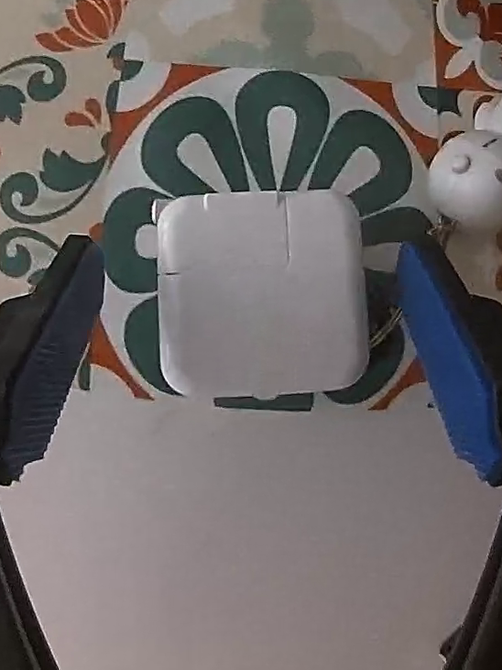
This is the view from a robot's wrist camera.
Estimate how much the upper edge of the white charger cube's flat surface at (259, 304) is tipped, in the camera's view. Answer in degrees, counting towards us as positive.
3

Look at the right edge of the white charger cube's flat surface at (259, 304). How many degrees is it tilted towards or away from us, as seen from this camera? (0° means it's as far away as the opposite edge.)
1° away

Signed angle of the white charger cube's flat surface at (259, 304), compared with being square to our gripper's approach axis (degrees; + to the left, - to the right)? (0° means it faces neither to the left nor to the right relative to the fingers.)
1

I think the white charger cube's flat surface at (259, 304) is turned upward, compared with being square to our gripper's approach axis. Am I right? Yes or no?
yes

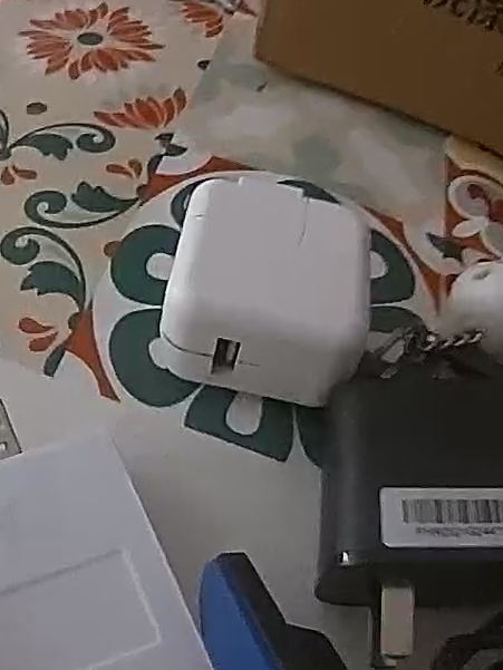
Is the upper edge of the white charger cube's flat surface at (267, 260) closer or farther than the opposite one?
farther

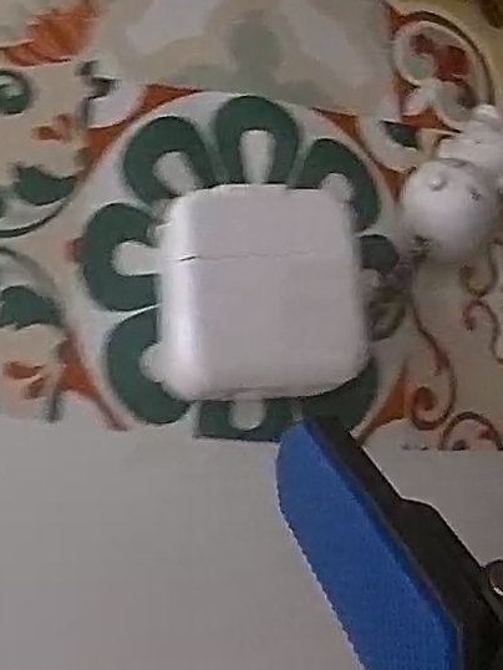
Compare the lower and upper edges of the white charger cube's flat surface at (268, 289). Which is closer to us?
lower

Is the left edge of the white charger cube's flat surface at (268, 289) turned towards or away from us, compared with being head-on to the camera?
towards

